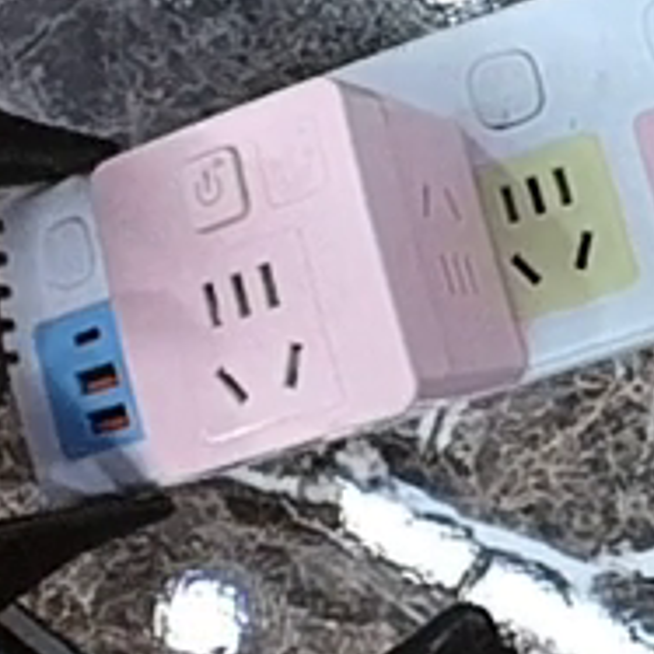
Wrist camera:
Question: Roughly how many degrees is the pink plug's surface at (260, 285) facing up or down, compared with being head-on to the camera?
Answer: up by 2 degrees

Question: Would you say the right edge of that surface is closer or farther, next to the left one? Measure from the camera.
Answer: closer

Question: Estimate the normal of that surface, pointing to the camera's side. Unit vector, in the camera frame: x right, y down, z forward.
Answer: (-0.48, 0.00, -0.88)

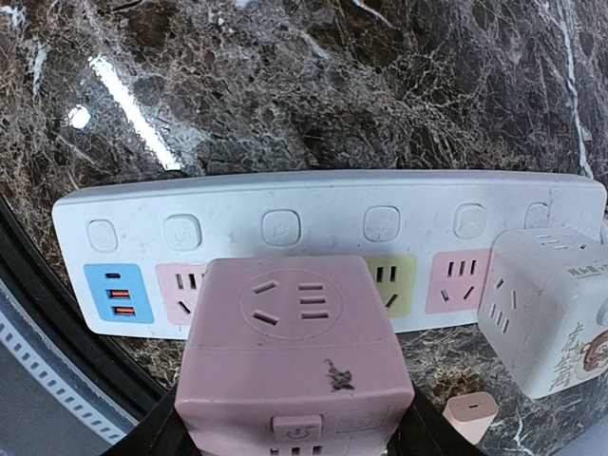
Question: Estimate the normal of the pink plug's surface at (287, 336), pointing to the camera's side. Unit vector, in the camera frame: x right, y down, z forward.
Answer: (0.01, -0.87, -0.50)

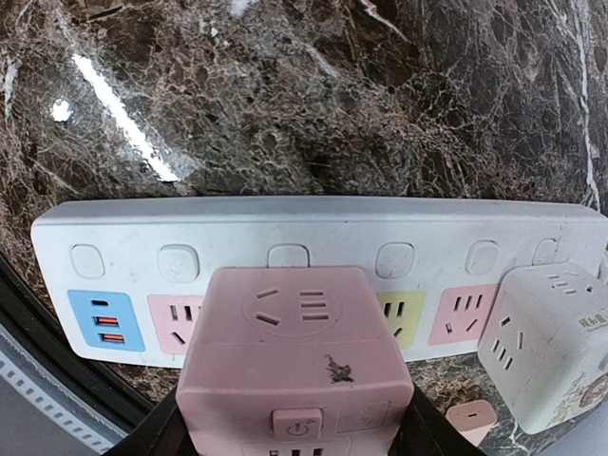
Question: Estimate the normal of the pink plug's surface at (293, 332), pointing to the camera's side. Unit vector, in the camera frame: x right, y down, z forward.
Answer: (0.02, -0.92, -0.40)

